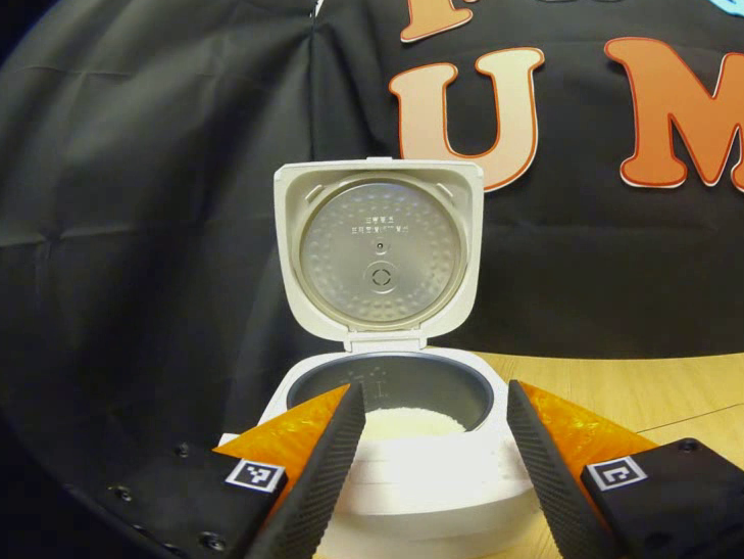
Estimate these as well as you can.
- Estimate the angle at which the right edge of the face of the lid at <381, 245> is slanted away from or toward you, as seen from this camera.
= Toward by 1 degree
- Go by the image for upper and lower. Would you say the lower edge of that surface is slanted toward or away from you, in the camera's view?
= Away
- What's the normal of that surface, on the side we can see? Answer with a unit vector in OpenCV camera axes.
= (-0.04, 0.41, -0.91)
